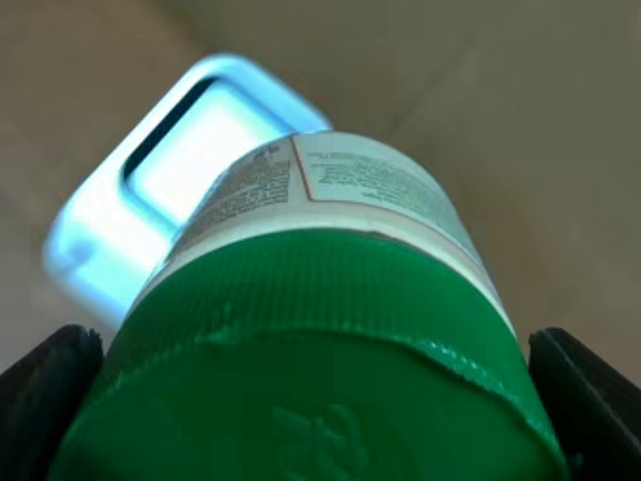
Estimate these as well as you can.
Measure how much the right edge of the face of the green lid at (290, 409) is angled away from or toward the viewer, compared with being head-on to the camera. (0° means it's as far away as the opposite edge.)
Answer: Toward the viewer by 4°
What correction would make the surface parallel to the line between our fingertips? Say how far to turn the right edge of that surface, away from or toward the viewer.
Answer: 0°
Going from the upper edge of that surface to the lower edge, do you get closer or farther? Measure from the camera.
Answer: Farther
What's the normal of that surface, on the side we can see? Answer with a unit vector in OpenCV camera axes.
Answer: (-0.01, 0.23, -0.97)
